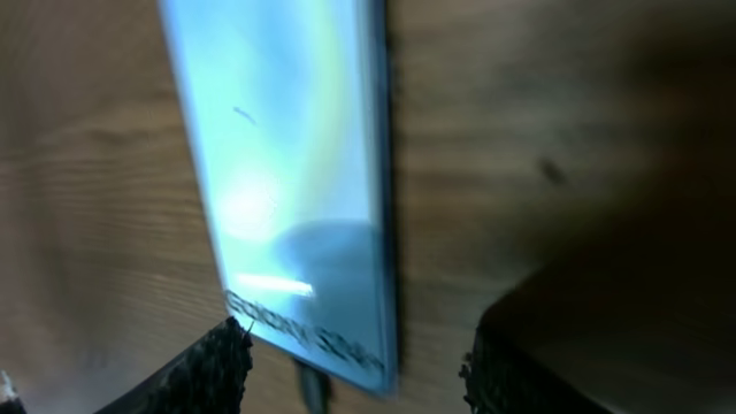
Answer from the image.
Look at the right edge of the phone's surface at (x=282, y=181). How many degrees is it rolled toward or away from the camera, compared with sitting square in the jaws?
toward by 32 degrees

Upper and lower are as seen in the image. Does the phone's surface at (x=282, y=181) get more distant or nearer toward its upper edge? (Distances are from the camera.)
nearer

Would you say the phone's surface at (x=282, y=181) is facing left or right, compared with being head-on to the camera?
left

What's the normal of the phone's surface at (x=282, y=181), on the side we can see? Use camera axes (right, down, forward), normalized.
x=-0.54, y=0.31, z=-0.79

